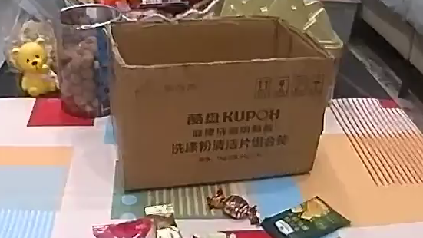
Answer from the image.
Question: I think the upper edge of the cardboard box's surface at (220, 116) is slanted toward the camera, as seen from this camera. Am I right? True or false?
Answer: True

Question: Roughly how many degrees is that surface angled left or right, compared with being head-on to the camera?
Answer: Right by 19 degrees

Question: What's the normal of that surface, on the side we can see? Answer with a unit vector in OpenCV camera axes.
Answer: x=0.26, y=0.52, z=-0.81

